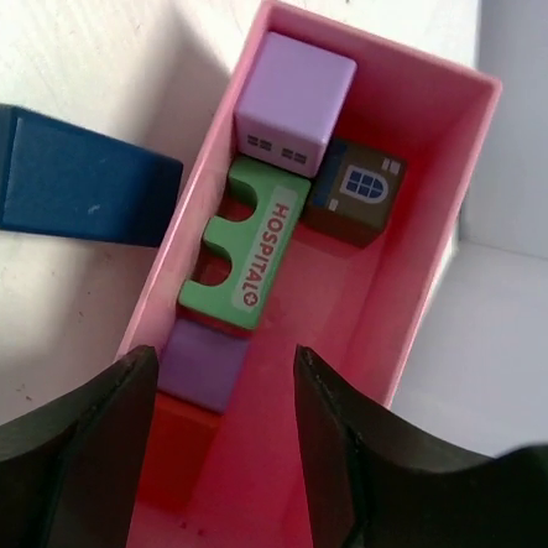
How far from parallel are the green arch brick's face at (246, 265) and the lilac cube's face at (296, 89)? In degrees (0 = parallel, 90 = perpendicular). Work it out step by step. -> Normal (right, down, forward): [0.12, -0.18, -0.98]
Other normal: [0.06, -0.16, -0.98]
Result: 3 deg
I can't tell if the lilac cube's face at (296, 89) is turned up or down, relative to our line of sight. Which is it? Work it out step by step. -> Normal (right, down, forward): [0.06, -0.16, -0.98]
Result: Up
